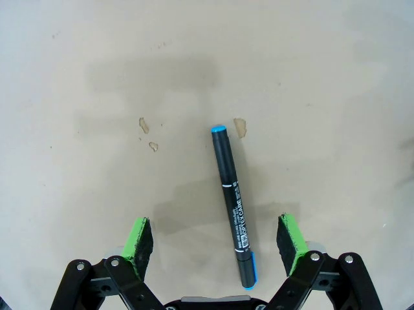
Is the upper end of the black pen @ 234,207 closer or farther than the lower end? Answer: Closer.
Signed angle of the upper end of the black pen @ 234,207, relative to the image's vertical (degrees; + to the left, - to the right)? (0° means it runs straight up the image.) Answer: 12
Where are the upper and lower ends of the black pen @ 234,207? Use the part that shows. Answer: 216,126 and 251,289
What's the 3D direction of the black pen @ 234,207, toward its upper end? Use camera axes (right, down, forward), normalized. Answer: x=-0.23, y=-0.94, z=-0.25
